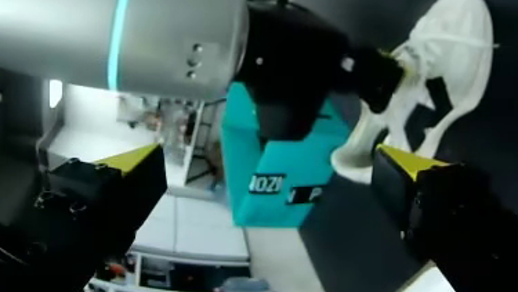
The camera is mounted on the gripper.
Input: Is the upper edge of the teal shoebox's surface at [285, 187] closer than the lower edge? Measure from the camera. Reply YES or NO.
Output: YES
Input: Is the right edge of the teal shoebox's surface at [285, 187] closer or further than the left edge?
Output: Further.
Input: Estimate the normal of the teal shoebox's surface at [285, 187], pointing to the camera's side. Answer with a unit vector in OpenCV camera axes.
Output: (0.18, 0.63, -0.76)
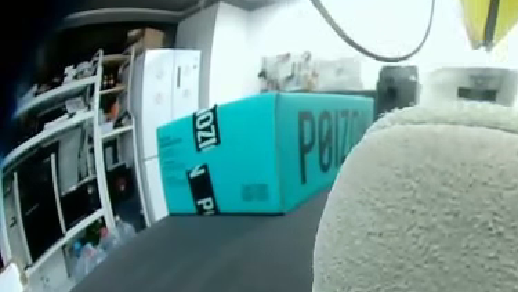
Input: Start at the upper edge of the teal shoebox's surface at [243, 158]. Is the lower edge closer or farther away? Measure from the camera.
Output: Farther away.
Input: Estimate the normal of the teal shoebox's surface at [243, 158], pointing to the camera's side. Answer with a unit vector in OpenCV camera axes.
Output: (-0.59, 0.15, -0.79)
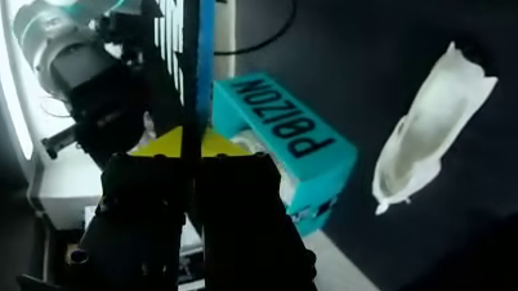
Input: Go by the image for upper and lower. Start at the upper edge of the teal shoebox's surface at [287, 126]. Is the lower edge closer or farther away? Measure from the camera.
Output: Closer.
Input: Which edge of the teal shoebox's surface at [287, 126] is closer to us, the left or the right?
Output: Left.
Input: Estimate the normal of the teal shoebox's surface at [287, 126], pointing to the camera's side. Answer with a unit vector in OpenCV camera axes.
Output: (0.10, -0.73, -0.67)
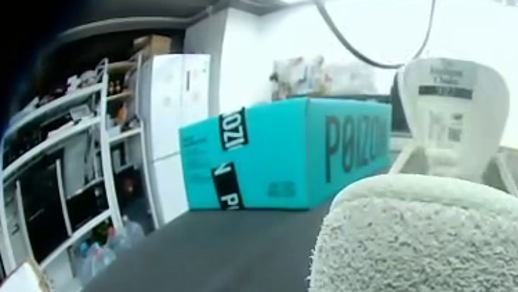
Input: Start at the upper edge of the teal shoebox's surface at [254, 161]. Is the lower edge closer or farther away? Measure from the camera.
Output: Farther away.
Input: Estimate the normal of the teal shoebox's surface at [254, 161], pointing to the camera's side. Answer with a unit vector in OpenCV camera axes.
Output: (-0.62, 0.14, -0.77)
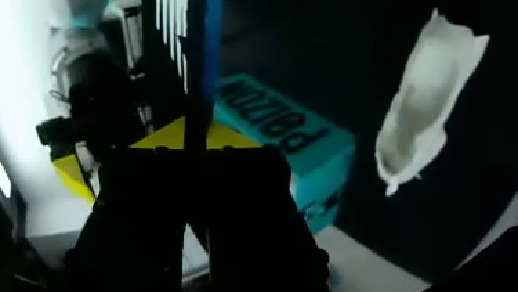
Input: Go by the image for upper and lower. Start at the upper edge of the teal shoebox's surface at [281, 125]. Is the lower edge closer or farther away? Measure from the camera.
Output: Closer.
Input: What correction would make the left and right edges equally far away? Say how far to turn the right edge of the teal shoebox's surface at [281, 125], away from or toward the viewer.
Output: Turn it toward the viewer by 2 deg.
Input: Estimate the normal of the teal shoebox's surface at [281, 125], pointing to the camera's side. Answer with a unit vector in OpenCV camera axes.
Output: (0.00, -0.76, -0.65)
